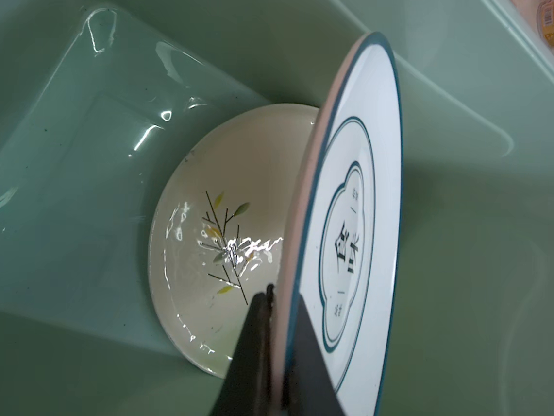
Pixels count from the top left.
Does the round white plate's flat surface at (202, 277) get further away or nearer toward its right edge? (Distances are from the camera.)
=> further away
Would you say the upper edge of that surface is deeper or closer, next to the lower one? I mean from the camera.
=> closer
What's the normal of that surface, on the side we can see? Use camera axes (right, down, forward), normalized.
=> x=0.40, y=0.18, z=-0.90
